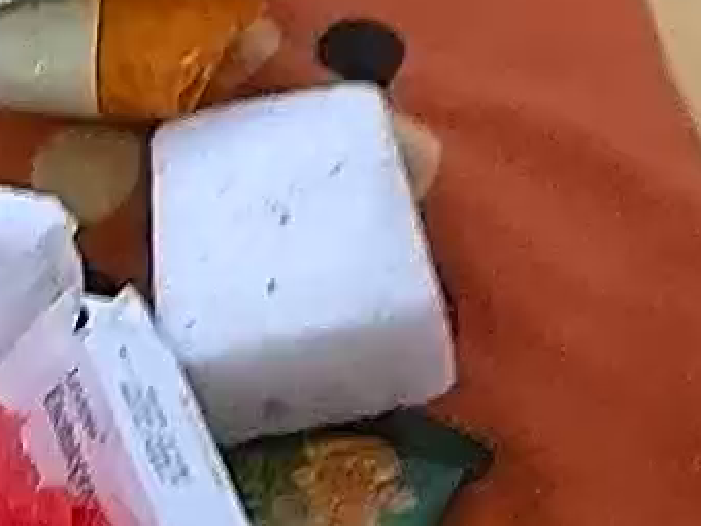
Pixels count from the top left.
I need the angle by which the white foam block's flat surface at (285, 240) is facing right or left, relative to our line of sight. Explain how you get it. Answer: Normal (right, down, forward): (-0.02, -0.63, -0.78)
Result: 4 degrees left
